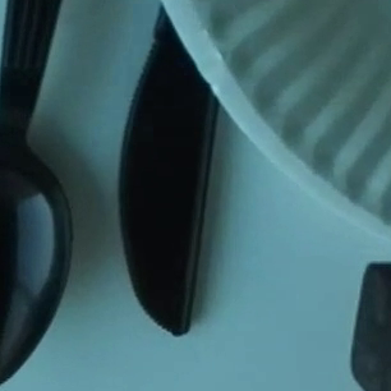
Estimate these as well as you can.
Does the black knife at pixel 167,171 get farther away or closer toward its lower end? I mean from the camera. Farther away
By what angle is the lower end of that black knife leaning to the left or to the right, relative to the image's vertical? 1° to the left
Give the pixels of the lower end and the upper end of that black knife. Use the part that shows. 164,334 and 170,9
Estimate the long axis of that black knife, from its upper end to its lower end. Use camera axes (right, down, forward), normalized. (-0.03, 0.87, 0.49)
